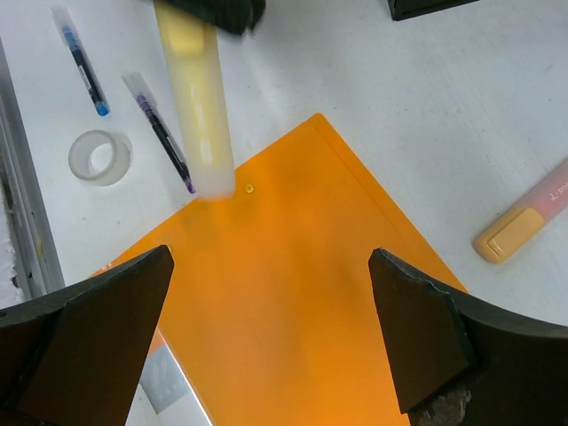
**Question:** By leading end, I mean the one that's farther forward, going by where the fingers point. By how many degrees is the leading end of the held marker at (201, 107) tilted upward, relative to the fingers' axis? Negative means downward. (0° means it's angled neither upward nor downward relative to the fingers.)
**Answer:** 74

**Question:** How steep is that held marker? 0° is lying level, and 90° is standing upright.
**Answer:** 45°.

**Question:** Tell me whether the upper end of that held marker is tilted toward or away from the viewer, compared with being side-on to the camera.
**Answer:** Toward the viewer.

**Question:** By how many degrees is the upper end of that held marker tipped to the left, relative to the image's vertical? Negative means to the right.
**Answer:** 9

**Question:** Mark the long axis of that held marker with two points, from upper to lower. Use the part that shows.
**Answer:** (185, 0) and (216, 198)

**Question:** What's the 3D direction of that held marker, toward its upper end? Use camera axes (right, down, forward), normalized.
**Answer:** x=-0.03, y=-0.83, z=-0.56

